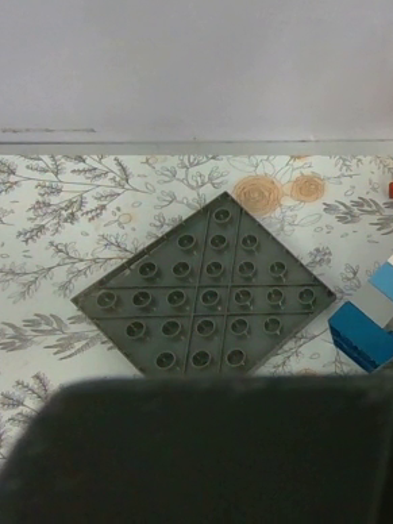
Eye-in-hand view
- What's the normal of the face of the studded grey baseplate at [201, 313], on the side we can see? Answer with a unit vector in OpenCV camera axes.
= (-0.26, -0.36, -0.90)
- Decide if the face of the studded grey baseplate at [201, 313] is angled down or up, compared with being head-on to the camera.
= Up
